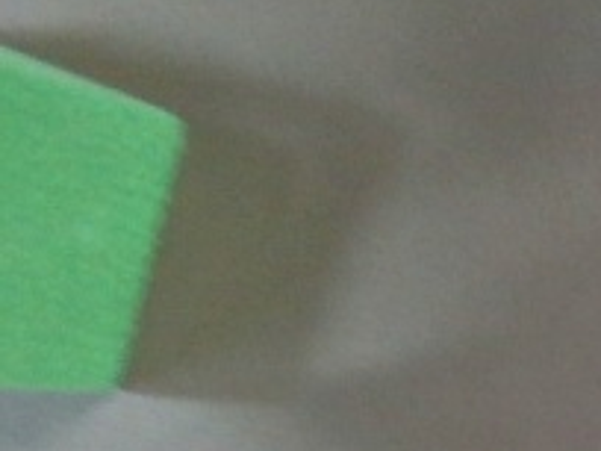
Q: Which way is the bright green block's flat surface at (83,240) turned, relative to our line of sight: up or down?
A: down
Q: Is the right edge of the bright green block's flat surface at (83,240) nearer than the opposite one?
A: no
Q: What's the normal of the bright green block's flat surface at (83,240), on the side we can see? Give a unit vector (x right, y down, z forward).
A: x=0.79, y=0.33, z=-0.52
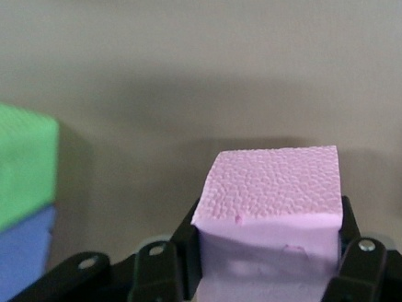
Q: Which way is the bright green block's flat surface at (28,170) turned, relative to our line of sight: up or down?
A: down
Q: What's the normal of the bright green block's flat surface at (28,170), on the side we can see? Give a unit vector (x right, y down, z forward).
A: x=0.96, y=0.16, z=-0.22
